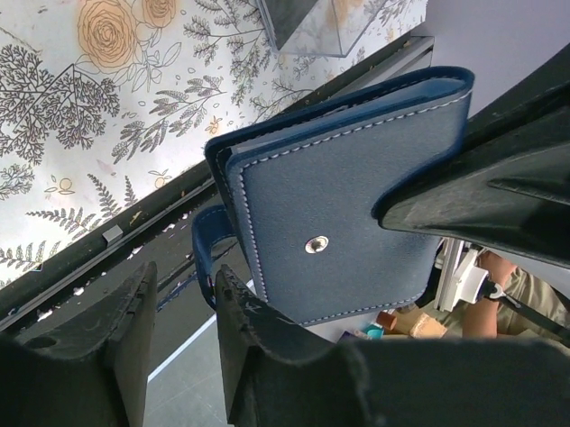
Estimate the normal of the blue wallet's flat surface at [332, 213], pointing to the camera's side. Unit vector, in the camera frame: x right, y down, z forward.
x=0.30, y=0.64, z=-0.71
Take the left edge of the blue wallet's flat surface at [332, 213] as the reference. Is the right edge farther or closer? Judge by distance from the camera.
farther
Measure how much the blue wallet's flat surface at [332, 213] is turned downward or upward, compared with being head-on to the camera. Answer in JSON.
{"direction": "down", "degrees": 44}
